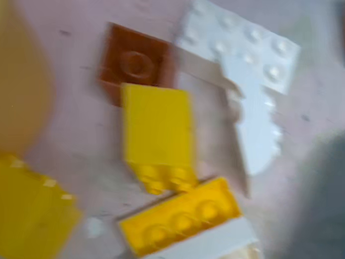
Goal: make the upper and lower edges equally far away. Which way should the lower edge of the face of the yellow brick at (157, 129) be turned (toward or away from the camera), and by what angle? turn it away from the camera by 28°
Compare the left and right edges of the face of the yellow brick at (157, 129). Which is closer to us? the right edge
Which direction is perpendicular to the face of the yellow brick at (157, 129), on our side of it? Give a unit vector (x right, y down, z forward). [-0.15, -0.46, -0.87]
